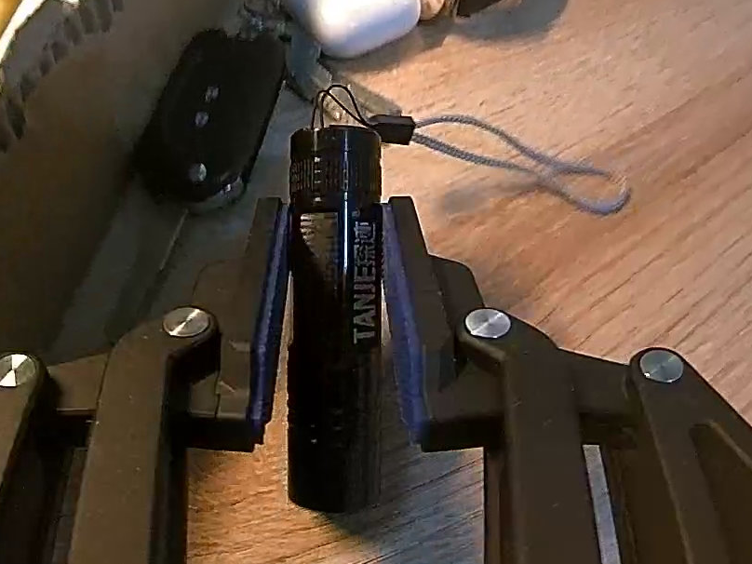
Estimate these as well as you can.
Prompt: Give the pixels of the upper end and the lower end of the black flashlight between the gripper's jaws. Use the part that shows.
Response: <334, 124> and <334, 514>

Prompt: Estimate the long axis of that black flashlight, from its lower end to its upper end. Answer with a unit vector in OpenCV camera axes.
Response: x=-0.01, y=-1.00, z=-0.04

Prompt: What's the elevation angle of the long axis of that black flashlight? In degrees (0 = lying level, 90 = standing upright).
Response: 26°

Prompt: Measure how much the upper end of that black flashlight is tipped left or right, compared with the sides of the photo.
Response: 0°

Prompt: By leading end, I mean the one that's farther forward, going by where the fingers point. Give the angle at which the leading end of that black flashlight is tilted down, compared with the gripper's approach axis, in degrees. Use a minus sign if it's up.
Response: -55

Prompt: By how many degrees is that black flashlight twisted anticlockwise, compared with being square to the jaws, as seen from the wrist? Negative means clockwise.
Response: 0

